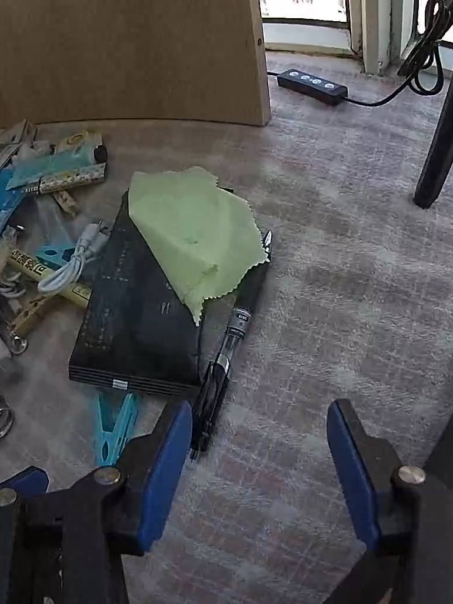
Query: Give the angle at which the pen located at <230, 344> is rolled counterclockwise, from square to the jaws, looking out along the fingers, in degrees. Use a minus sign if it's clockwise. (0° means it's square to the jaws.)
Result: -22
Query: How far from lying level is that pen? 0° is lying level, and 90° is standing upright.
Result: 0°
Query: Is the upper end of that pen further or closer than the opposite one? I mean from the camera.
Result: Further
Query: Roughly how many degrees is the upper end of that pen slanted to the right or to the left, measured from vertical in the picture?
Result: Right by 20°
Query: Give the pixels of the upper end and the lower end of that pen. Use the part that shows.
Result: <272, 231> and <188, 457>
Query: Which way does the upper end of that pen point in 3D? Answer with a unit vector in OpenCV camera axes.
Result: [0.35, -0.89, 0.29]
